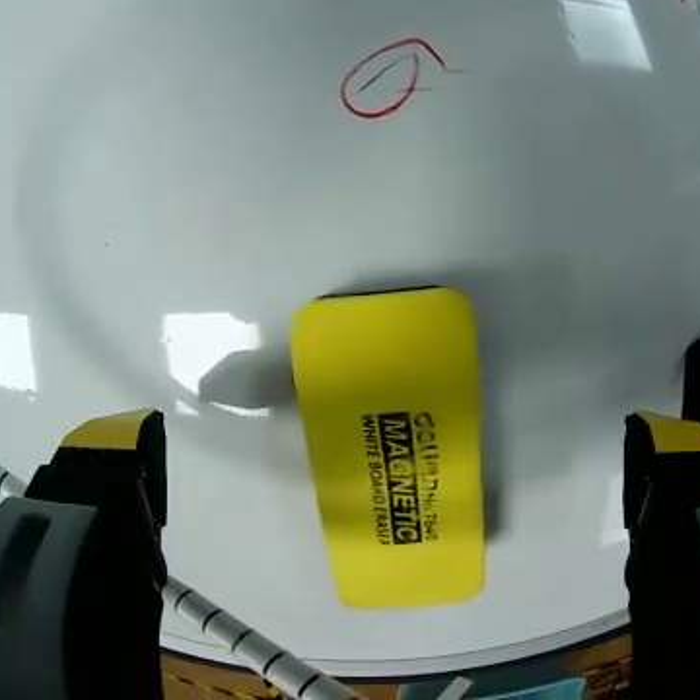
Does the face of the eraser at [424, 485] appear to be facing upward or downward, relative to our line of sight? down
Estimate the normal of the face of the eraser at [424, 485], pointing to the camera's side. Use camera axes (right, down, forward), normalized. x=-0.12, y=0.18, z=-0.98
